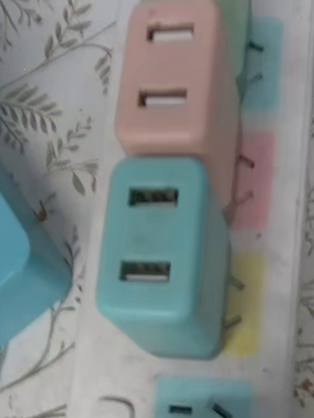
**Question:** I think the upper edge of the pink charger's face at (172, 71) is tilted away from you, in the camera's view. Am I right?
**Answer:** Yes

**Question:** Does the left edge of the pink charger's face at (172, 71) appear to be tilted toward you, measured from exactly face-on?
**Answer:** No

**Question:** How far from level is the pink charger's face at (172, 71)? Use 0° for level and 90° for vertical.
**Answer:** 1 deg

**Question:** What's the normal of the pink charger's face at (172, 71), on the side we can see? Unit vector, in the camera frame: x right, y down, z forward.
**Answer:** [-0.28, -0.48, -0.83]

